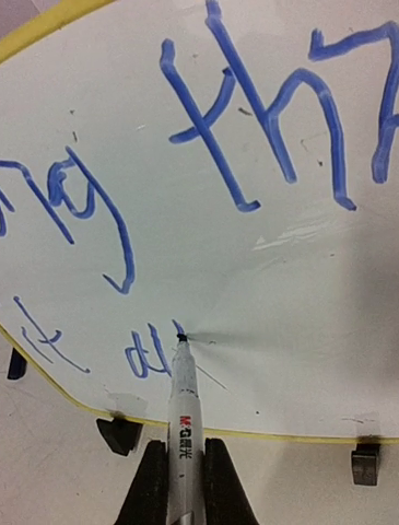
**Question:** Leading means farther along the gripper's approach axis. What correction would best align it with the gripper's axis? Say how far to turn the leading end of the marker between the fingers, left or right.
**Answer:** Turn it 1 degree right

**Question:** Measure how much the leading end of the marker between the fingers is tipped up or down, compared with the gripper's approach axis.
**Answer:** 2 degrees down

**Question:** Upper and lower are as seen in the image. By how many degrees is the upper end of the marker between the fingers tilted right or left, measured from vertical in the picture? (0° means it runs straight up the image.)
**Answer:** 2 degrees left

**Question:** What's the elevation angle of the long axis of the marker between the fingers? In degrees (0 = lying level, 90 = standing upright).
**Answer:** 28 degrees

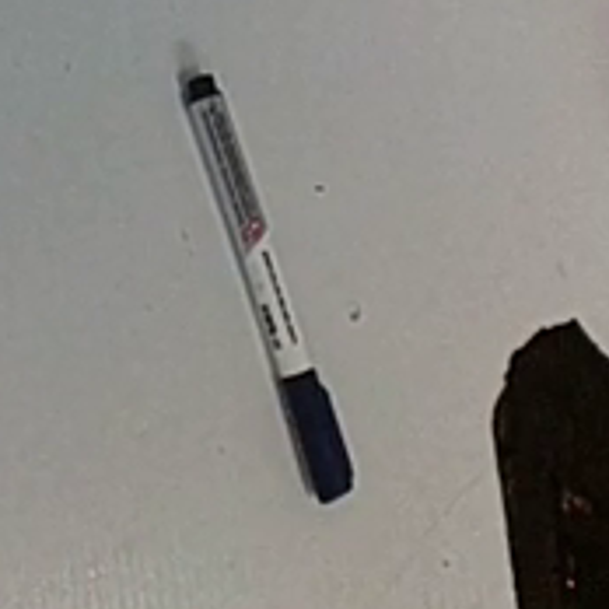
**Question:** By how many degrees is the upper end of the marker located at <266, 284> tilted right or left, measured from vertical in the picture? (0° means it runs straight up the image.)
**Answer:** 19 degrees left

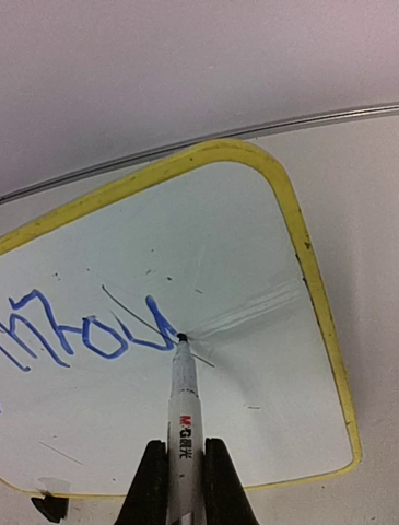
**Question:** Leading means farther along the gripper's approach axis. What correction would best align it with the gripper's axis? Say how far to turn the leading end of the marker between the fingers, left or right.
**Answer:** Turn it 1 degree right

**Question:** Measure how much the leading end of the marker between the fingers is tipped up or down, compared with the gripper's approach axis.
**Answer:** 8 degrees down

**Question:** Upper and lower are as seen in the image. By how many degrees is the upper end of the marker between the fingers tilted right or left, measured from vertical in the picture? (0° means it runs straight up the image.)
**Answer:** 1 degree left

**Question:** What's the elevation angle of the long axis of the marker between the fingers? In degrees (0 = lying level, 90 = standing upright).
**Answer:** 29 degrees

